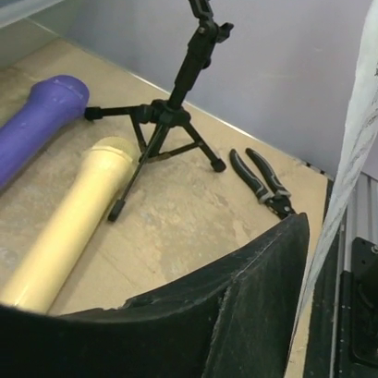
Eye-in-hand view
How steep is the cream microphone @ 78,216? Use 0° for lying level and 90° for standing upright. 6°.
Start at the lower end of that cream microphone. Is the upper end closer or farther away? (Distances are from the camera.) Farther away.
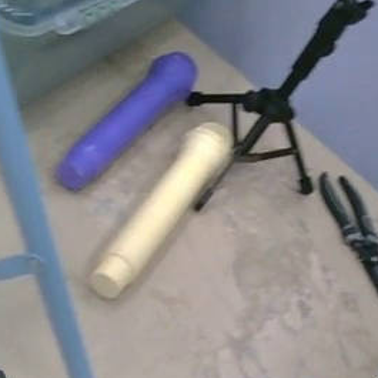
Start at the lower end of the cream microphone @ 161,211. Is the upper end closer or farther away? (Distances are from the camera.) Farther away.
